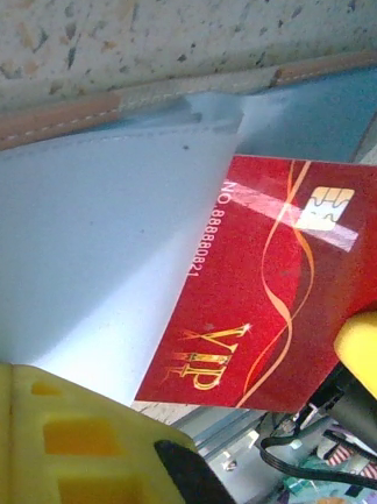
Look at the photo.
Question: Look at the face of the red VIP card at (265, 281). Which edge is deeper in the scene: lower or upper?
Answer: lower

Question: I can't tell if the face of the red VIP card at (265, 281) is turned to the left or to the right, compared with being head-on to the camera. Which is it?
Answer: right

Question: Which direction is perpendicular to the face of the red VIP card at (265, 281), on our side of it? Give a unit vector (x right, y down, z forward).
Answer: [0.33, 0.55, -0.77]

